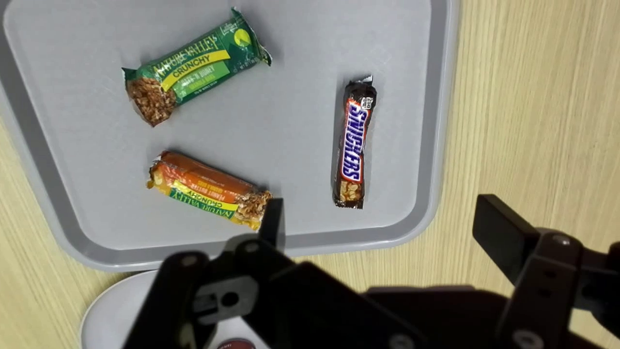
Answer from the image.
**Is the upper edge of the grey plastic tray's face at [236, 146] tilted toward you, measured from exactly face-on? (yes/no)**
yes

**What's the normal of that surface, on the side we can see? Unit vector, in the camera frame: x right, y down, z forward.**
x=0.08, y=0.42, z=-0.91

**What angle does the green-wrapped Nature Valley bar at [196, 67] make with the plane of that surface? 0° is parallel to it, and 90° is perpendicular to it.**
2°

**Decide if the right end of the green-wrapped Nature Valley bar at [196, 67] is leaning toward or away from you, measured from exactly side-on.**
toward

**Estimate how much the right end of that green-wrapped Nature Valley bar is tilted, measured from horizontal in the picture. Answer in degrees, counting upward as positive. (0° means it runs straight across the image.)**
31

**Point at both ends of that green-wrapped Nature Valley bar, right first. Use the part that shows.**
[256, 31] and [132, 104]

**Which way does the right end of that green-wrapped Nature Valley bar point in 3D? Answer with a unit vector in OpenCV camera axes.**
x=0.88, y=-0.44, z=-0.17

